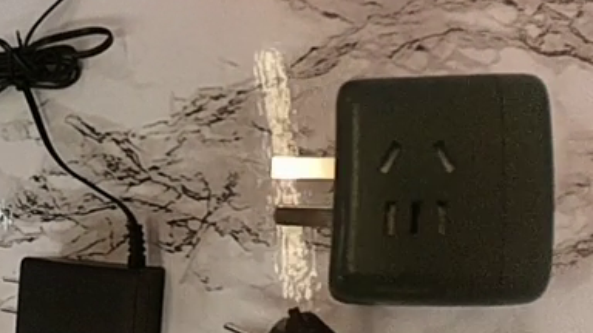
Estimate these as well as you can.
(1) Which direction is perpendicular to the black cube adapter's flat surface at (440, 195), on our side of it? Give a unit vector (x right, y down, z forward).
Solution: [-0.12, -0.12, -0.99]
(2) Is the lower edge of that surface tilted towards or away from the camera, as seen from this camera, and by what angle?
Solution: 4° towards.
